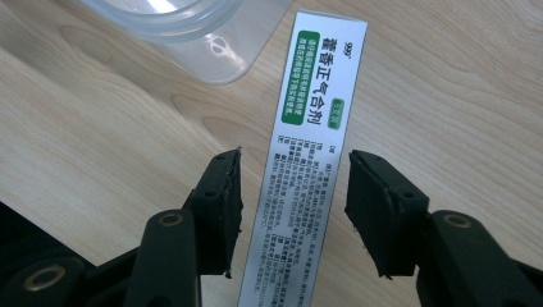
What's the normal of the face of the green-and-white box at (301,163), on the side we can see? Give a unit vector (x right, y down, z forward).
[-0.04, 0.00, -1.00]
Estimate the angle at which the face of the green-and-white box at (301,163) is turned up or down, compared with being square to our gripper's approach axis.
up by 18°
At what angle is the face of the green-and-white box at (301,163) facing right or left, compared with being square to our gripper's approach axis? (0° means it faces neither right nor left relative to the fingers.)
left by 3°
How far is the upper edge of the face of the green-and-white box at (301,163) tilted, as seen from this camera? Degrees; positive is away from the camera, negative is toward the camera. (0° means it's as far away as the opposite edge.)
-2
